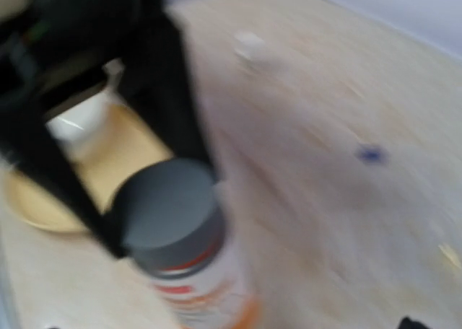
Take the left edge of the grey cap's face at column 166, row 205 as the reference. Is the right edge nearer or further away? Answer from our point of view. nearer
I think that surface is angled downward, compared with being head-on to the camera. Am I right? no
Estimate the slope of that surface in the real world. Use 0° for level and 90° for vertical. 4 degrees
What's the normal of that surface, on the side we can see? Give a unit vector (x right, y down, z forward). [-0.11, -0.72, -0.69]
